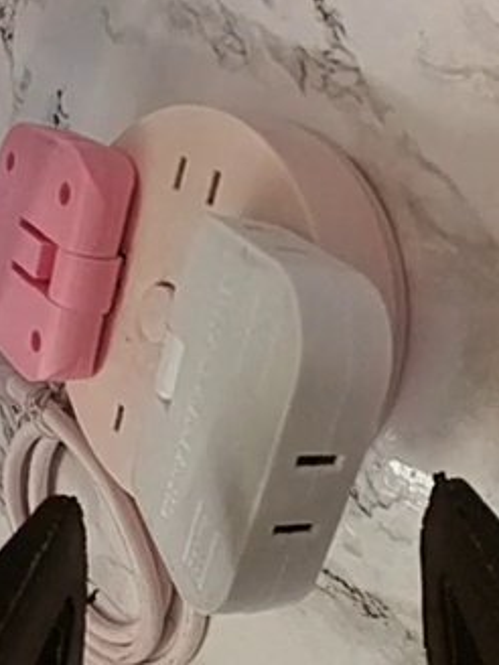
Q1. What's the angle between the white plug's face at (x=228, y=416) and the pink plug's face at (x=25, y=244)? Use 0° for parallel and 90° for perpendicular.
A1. 19 deg.

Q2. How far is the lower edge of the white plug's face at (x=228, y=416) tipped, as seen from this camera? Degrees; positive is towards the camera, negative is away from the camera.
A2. 4

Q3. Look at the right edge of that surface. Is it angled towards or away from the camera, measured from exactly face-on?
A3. Towards the camera.

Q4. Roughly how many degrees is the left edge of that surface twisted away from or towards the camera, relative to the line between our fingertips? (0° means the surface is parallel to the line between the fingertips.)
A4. Away from the camera by 61 deg.

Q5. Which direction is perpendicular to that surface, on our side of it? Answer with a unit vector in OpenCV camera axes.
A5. (-0.87, -0.08, -0.49)

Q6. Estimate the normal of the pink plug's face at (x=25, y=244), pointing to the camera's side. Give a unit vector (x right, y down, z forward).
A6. (-0.69, 0.04, -0.73)

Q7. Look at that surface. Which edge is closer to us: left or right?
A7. The right edge.

